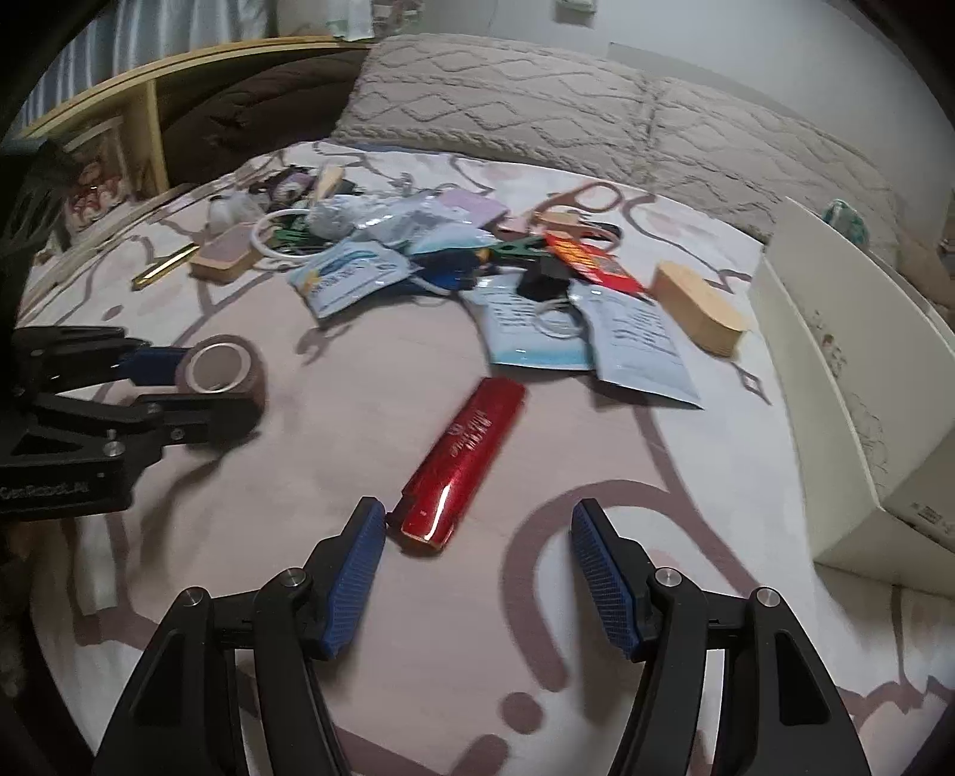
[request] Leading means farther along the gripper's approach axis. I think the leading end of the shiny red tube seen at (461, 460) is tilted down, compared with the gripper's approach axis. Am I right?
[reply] No
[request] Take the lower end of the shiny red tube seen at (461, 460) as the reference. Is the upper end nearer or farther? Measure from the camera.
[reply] Farther
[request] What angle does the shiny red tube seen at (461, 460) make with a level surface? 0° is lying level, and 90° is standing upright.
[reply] 3°
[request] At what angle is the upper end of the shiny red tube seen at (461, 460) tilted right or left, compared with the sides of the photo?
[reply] Right by 31°
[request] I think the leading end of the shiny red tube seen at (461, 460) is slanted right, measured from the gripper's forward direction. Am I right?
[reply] Yes
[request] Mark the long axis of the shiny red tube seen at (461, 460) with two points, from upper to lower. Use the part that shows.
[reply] (511, 377) and (410, 543)
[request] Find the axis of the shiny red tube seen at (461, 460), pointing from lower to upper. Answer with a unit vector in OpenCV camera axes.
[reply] [0.43, -0.63, 0.64]
